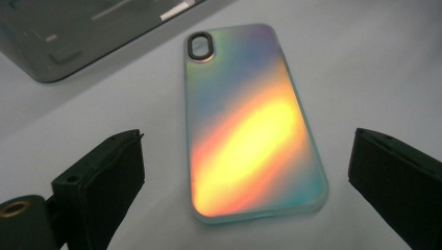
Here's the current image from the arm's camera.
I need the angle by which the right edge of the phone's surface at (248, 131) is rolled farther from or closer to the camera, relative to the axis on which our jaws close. Closer to the camera by 3°
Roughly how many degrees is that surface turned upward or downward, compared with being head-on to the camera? Upward by 29°
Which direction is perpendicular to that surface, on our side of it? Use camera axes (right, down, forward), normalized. x=-0.05, y=-0.51, z=-0.86
